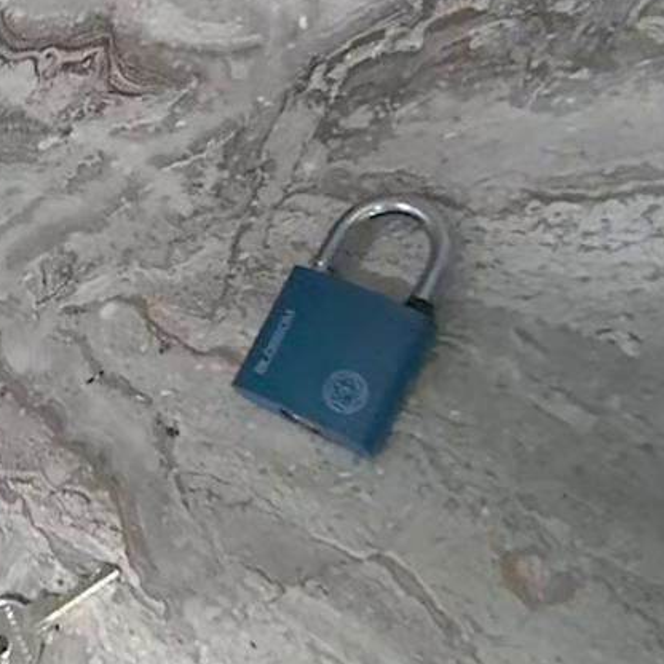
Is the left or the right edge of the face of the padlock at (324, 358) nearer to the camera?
Right
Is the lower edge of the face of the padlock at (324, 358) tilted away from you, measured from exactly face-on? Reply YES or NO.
NO
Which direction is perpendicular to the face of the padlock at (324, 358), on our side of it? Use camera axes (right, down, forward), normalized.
[-0.21, -0.36, -0.91]
